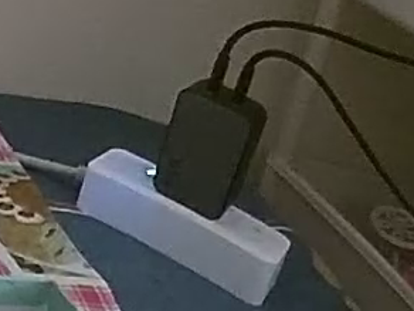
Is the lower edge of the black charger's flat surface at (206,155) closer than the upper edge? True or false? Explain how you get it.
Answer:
Normal (right, down, forward): x=-0.27, y=0.21, z=-0.94
Result: false
